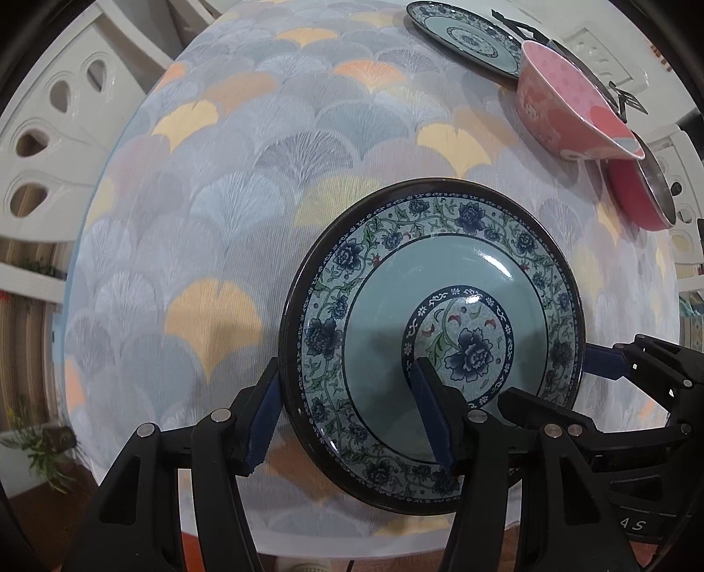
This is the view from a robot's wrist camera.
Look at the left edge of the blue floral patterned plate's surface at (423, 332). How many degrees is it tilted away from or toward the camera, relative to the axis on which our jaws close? 5 deg toward the camera
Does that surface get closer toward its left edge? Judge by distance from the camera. yes
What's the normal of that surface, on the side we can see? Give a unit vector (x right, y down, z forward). x=0.11, y=-0.17, z=-0.98
